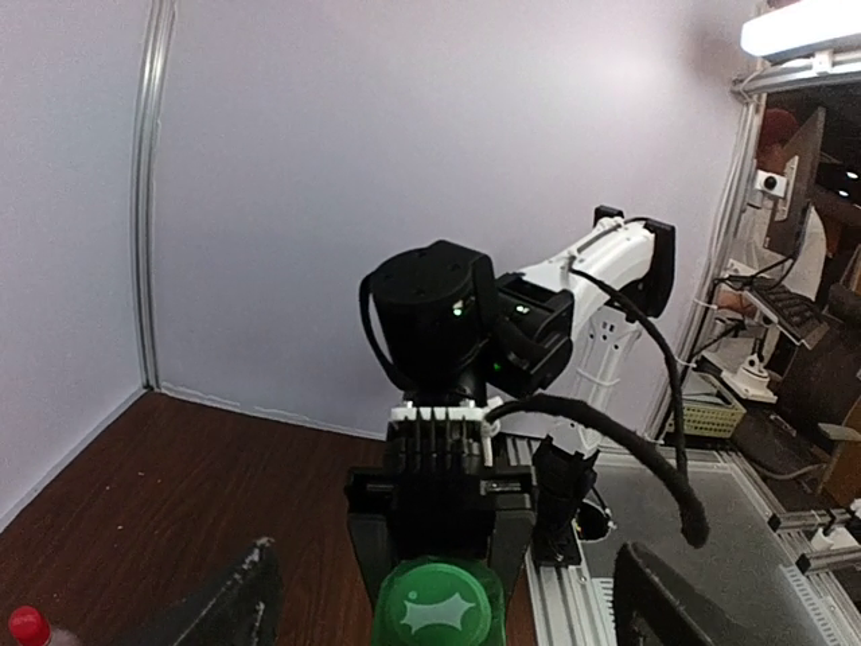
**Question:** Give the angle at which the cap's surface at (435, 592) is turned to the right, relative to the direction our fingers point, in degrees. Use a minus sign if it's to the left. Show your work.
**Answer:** Normal (right, down, forward): [-0.14, -0.35, -0.93]
Fingers: [0.04, -0.38, 0.92]
Result: -9

